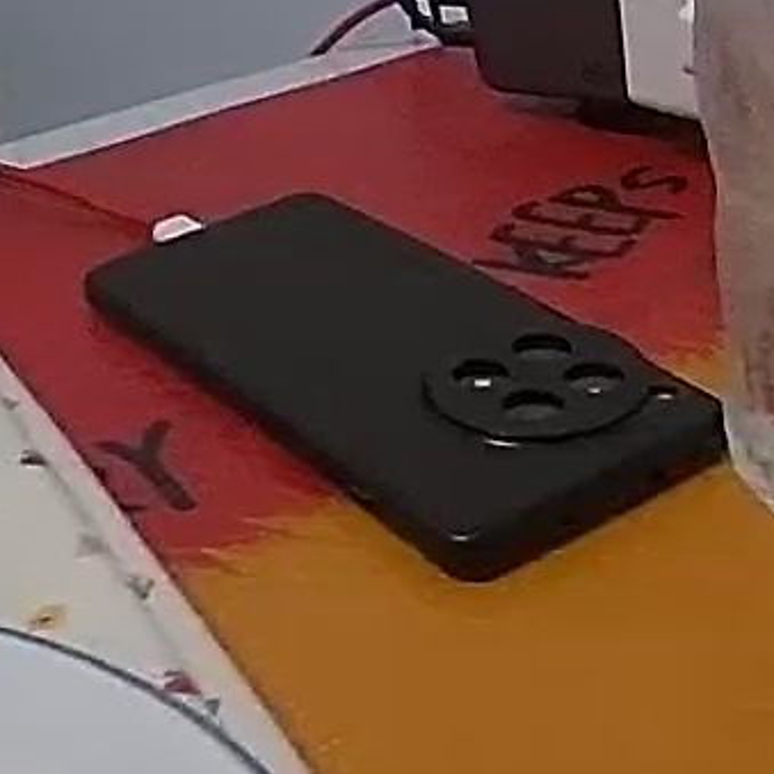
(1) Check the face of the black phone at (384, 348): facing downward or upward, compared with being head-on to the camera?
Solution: Up
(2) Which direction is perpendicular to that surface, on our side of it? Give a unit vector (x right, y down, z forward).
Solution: (-0.09, -0.86, -0.49)
